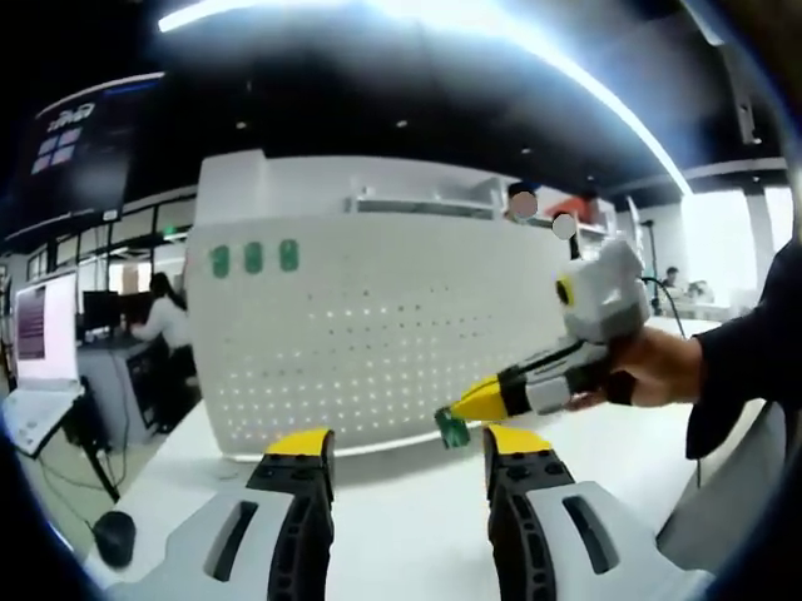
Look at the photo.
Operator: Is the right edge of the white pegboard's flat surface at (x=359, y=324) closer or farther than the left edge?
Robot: farther
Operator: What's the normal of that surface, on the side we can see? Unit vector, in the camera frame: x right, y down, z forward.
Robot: [0.30, 0.05, -0.95]
